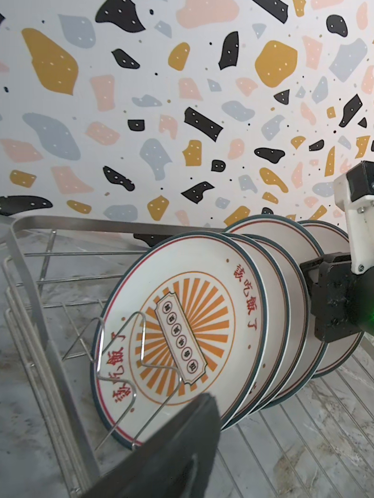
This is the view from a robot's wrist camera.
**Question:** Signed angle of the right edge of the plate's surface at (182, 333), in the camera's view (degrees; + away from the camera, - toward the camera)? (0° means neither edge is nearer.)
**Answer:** -42

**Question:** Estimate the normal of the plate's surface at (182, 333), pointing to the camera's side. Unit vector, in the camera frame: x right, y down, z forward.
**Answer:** (-0.66, -0.28, -0.70)

